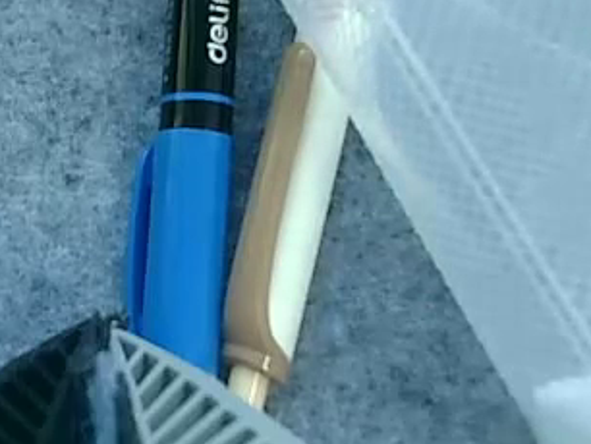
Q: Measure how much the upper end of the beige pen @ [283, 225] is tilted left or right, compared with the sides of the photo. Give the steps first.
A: Ends: upper [318, 43]; lower [249, 404]
Result: 11 deg right
